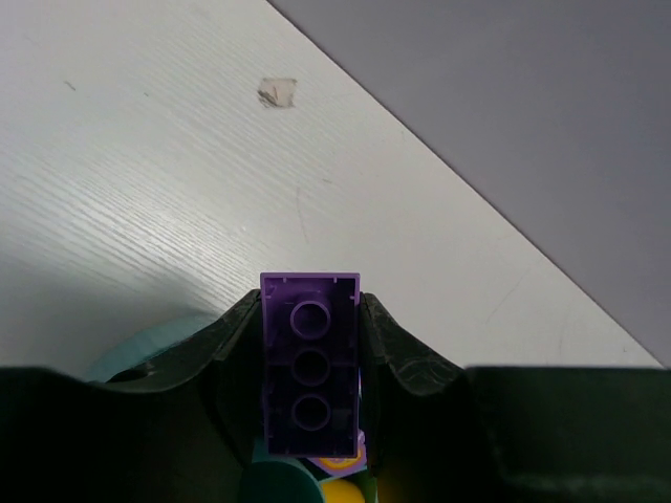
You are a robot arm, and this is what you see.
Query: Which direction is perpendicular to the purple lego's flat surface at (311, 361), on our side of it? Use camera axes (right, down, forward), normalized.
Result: x=0.00, y=0.03, z=-1.00
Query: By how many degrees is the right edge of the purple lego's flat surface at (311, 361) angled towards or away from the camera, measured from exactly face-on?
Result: 4 degrees towards the camera
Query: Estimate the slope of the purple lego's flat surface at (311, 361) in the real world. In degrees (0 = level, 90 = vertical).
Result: 30 degrees
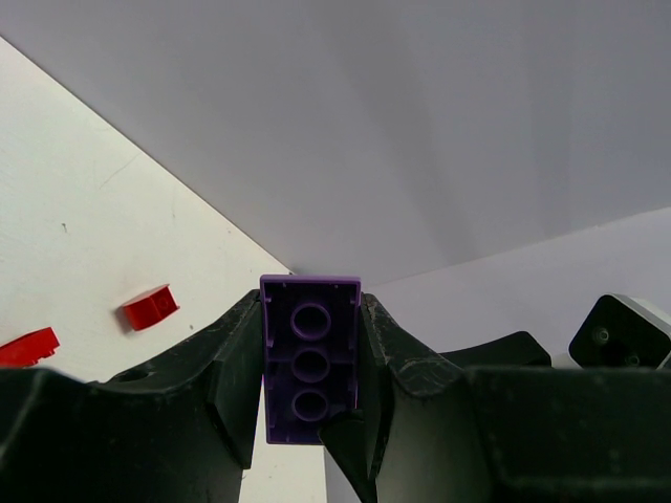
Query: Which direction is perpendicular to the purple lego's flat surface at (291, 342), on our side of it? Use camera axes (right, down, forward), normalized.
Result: x=-0.05, y=0.16, z=-0.99
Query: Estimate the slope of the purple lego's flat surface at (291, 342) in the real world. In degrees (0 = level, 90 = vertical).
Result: 76 degrees
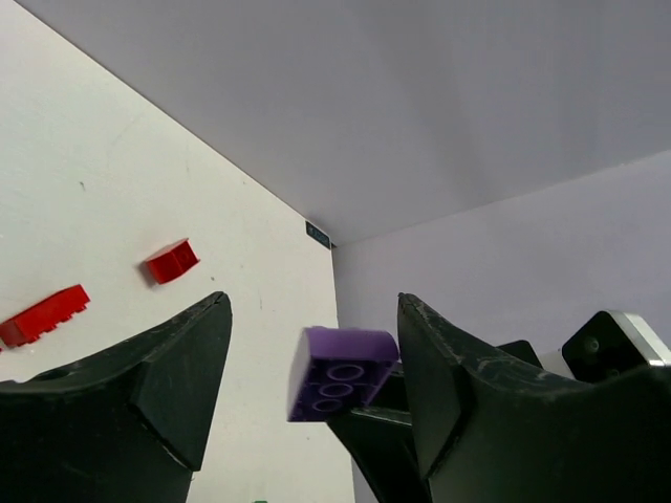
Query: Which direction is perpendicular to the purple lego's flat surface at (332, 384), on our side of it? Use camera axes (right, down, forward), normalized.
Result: x=0.09, y=0.72, z=-0.68
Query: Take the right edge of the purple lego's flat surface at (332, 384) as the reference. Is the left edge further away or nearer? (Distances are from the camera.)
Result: Nearer
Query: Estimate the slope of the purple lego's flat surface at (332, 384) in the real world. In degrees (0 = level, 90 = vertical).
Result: 80 degrees
